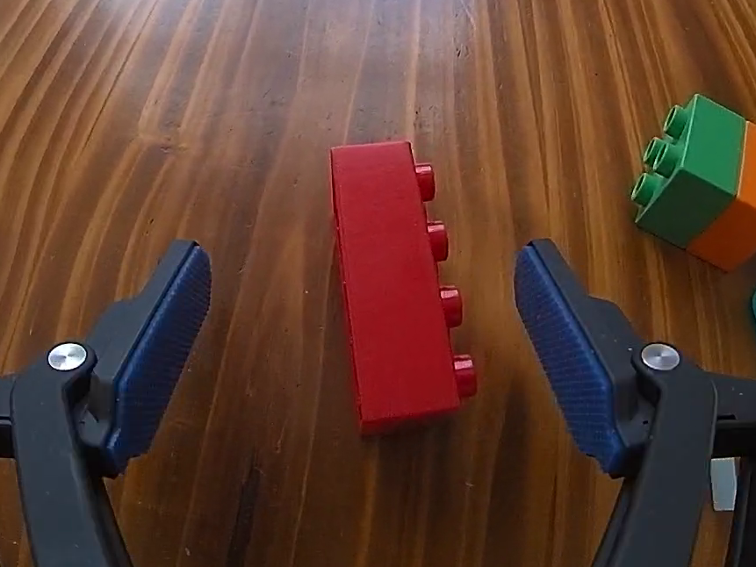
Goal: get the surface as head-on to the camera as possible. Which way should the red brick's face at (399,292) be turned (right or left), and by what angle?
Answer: turn it 3° left
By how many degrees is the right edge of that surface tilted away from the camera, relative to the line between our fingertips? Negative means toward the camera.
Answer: -2
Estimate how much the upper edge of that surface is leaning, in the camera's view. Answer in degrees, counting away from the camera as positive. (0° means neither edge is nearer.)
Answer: 19
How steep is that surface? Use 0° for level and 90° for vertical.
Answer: 1°
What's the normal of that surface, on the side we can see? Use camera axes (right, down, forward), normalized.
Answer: [0.02, -0.35, -0.94]
